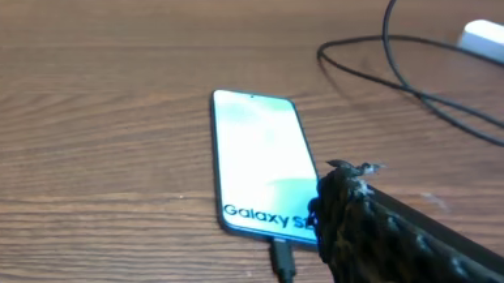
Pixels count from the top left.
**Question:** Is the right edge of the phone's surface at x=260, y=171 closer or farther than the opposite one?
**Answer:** farther

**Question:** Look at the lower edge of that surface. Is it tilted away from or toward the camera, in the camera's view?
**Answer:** toward

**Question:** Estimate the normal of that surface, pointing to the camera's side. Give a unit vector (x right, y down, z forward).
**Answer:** [0.25, -0.74, -0.63]

